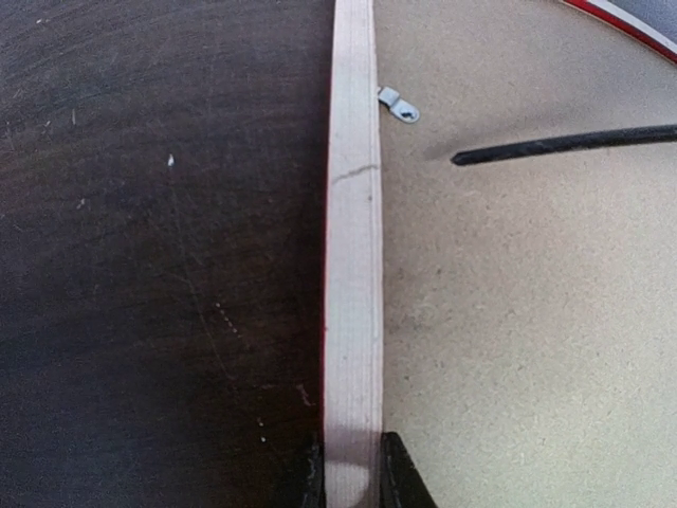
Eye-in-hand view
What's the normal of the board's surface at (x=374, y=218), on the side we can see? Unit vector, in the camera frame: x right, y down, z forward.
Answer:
x=0.06, y=-0.23, z=-0.97
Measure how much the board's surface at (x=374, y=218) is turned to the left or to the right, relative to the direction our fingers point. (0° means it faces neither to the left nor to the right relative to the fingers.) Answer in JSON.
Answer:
{"direction": "right", "degrees": 7}
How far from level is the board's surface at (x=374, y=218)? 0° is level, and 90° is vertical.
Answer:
3°.
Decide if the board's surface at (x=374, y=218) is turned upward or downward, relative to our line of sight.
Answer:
Up.
